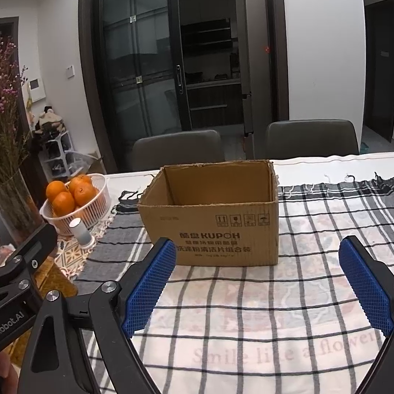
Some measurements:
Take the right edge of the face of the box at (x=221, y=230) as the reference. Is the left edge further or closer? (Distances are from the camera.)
further

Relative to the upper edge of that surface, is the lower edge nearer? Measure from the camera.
no

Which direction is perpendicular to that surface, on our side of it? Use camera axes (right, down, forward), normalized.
x=-0.22, y=0.57, z=-0.79

